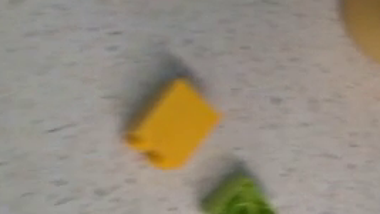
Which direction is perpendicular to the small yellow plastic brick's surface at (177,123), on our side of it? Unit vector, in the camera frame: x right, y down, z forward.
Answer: x=0.34, y=0.04, z=-0.94
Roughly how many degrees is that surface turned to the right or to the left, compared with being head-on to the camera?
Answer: right by 19 degrees
